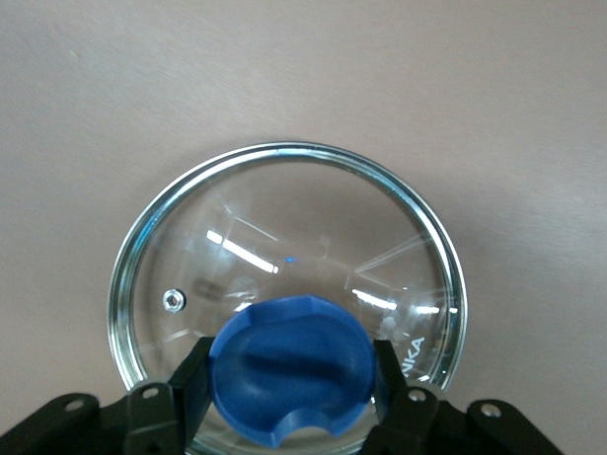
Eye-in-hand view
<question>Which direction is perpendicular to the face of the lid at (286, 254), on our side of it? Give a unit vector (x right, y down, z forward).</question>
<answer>x=-0.05, y=0.22, z=-0.97</answer>
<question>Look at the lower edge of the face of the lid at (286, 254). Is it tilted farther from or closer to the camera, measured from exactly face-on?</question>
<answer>farther</answer>
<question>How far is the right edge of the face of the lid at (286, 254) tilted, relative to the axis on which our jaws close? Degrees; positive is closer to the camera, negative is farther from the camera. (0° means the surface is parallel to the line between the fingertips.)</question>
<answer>1</answer>
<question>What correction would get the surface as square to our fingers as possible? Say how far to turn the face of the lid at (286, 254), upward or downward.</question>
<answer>turn it up by 7 degrees</answer>
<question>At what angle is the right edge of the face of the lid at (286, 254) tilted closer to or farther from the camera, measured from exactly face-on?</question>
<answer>closer by 6 degrees</answer>
